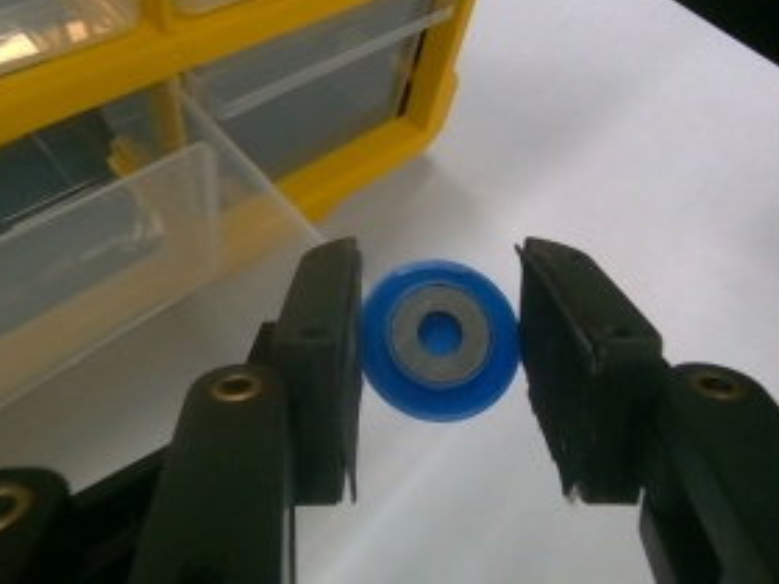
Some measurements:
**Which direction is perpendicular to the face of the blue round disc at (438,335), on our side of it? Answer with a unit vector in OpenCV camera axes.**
x=0.07, y=0.11, z=-0.99

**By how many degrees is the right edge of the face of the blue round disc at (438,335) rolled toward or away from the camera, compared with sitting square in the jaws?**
Away from the camera by 3 degrees

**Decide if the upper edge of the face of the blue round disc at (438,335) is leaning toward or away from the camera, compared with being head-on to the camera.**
Toward the camera

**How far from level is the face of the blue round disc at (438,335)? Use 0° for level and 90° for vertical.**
37 degrees

